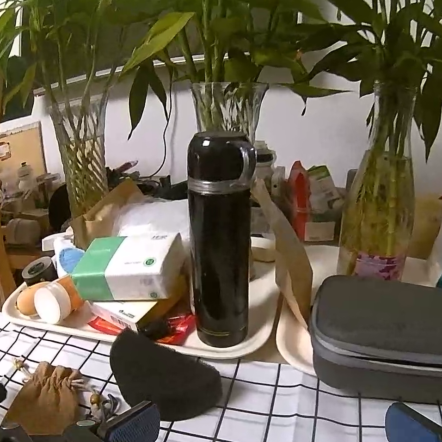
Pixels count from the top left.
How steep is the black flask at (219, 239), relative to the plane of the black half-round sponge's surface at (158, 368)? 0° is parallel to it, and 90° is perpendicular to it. 79 degrees.
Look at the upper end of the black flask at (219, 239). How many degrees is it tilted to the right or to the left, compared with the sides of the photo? Left by 1 degree.
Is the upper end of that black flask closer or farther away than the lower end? Closer.
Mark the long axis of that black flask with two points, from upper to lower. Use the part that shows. (220, 131) and (222, 347)
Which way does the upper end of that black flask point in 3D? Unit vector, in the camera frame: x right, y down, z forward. [-0.01, -0.92, -0.40]
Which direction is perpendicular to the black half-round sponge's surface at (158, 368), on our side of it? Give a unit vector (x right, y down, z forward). [-0.09, -0.83, -0.55]
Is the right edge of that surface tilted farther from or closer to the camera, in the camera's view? Closer.
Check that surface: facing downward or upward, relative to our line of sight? Up.
